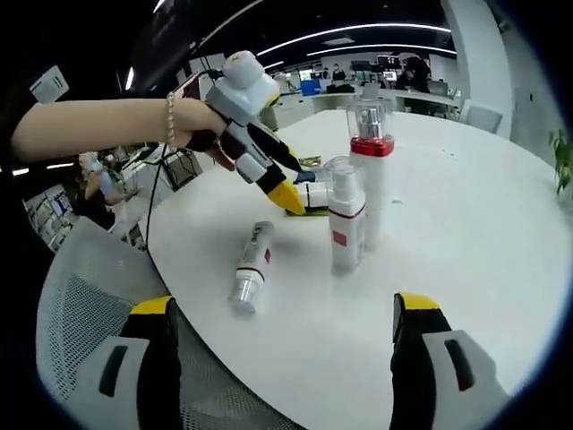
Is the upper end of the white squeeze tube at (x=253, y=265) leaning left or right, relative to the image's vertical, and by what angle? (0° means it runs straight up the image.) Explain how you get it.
Ends: upper (x=266, y=221); lower (x=240, y=310)
Result: 17 degrees right
